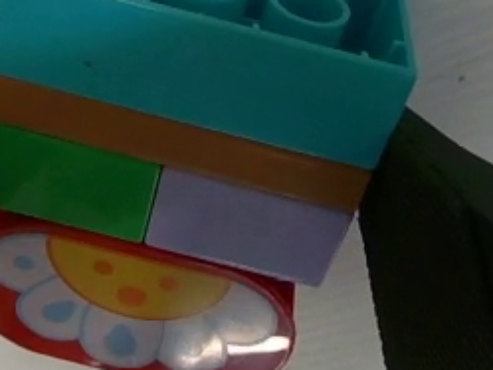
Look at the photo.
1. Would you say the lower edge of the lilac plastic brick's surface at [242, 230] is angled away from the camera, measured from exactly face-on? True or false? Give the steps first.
Normal (right, down, forward): x=-0.06, y=0.67, z=-0.74
Result: True
